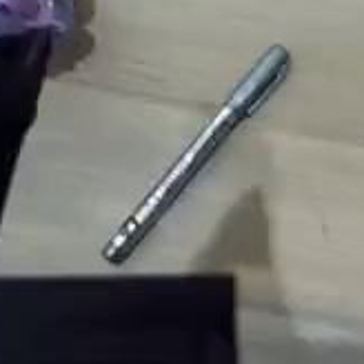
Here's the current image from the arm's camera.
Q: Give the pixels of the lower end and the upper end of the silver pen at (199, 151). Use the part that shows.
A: (107, 259) and (286, 50)
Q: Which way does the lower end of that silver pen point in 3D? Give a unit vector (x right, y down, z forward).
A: [-0.66, 0.75, -0.04]
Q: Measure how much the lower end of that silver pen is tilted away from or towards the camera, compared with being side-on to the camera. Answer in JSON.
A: {"direction": "towards", "degrees": 5}
